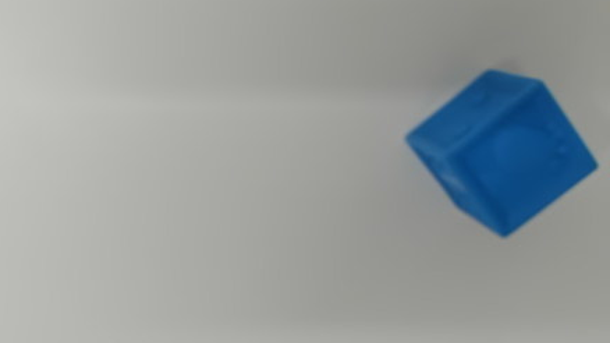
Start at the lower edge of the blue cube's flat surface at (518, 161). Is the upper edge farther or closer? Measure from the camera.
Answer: Closer.
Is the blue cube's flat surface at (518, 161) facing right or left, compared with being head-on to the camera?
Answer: Right.
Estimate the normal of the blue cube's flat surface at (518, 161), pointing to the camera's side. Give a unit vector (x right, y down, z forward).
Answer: [0.19, 0.19, -0.96]
